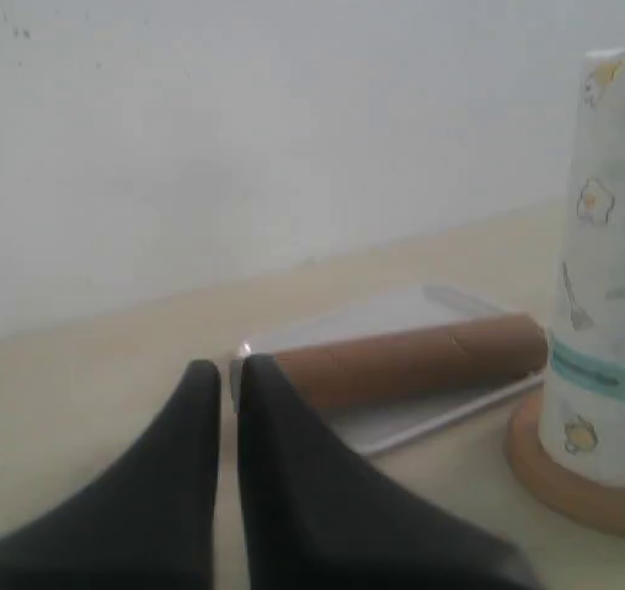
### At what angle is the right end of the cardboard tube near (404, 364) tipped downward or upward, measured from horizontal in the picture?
up by 9°

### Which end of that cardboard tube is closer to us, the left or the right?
left

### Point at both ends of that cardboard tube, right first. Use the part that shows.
(546, 341) and (278, 385)

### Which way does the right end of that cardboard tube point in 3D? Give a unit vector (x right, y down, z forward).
[0.95, -0.14, 0.29]

